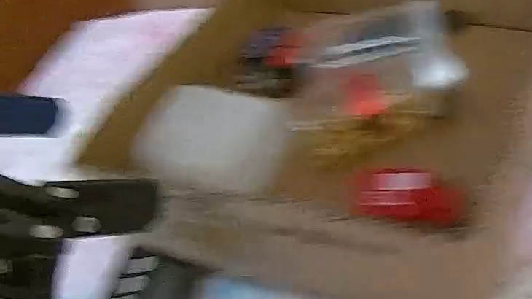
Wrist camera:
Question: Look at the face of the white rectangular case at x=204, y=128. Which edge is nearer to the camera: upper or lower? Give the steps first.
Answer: Normal (right, down, forward): (-0.36, -0.60, -0.71)
Result: The lower edge

